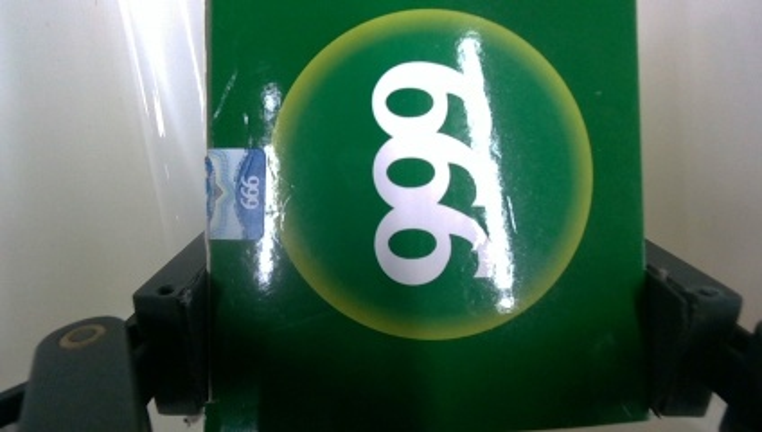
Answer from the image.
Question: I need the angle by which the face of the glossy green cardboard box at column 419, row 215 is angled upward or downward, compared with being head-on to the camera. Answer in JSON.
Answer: {"direction": "down", "degrees": 2}

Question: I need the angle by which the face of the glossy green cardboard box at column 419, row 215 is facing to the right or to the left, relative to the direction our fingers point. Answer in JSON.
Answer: {"direction": "right", "degrees": 1}

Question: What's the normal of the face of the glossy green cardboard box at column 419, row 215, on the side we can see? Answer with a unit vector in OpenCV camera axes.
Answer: [0.03, 0.04, -1.00]

